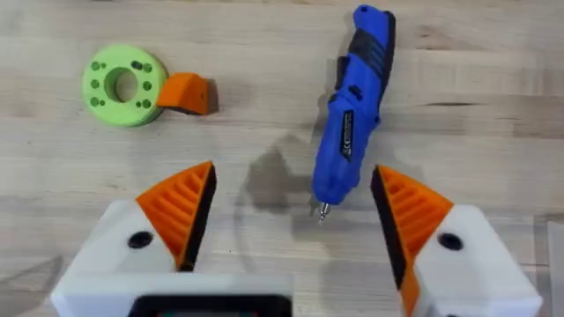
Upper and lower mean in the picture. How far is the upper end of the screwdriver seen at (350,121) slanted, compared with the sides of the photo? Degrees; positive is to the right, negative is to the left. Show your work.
Ends: upper (381,7); lower (321,223)
Result: 15

